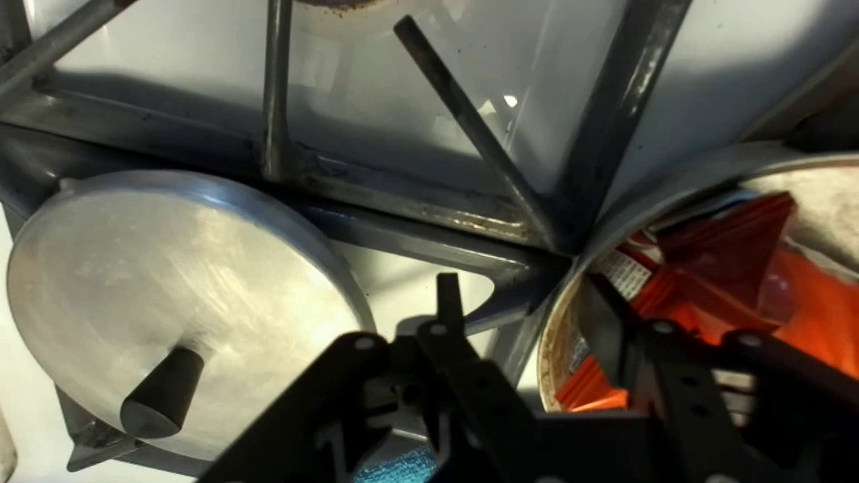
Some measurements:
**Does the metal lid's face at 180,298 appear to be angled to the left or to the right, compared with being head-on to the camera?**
to the left

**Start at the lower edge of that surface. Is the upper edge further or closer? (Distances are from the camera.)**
closer

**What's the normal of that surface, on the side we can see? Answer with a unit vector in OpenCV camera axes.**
x=-0.08, y=0.47, z=-0.88

